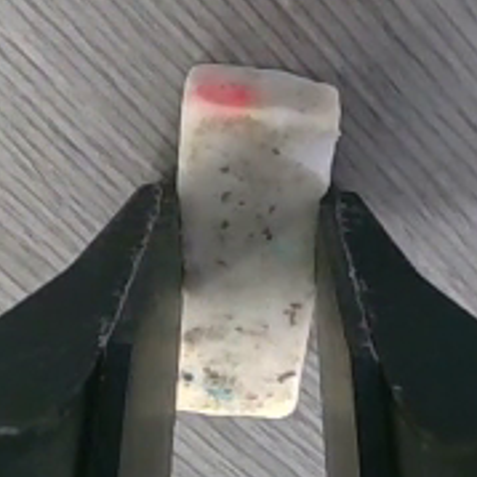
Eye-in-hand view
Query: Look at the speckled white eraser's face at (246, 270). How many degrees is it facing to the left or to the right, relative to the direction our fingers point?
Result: right by 1°
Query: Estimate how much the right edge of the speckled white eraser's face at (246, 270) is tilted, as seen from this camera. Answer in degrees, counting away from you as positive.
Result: 0
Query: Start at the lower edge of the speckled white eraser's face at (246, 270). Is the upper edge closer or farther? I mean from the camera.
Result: closer
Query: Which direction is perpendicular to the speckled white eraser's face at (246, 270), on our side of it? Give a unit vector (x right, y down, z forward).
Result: [0.00, 0.58, -0.81]
